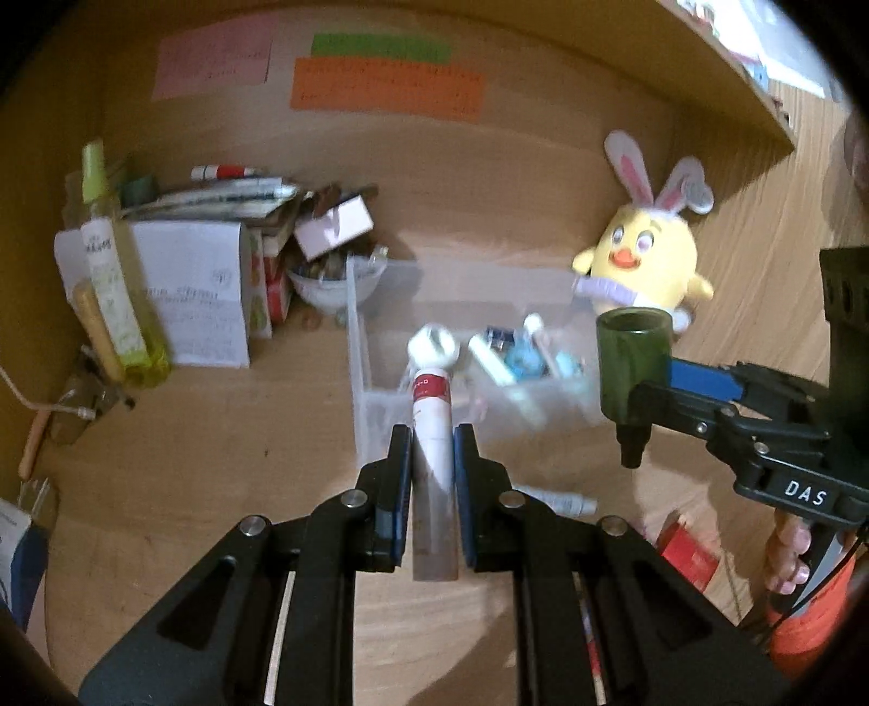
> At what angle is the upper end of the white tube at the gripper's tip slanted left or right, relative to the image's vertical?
3 deg left.
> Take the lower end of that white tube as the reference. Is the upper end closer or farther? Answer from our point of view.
Farther.
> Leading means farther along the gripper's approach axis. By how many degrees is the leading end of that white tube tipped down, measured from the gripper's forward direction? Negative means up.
-39
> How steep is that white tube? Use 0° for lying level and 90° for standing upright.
14 deg.
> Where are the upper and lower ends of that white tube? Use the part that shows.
428,368 and 438,581
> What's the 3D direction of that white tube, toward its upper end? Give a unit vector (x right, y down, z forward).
x=-0.04, y=-0.81, z=0.58
